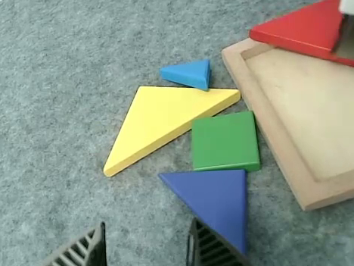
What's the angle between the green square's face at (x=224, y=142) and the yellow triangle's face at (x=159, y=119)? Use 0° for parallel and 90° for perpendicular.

2 degrees

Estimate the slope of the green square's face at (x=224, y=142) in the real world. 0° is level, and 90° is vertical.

1 degree

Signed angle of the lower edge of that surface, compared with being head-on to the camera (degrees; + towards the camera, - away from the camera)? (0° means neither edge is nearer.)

32

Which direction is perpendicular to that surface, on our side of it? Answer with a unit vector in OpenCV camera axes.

[-0.24, -0.55, -0.80]

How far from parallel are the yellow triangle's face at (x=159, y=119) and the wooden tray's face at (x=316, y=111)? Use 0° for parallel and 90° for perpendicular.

3 degrees

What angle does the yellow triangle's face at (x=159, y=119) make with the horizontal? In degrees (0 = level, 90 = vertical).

3 degrees

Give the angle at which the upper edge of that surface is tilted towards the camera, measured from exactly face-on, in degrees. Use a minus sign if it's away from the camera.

-39

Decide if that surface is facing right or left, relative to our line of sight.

Left

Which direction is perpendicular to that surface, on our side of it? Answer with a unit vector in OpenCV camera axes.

[-0.23, -0.57, -0.79]

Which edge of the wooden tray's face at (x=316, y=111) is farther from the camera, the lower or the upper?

Upper

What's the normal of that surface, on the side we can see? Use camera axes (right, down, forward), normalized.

[-0.22, -0.54, -0.82]

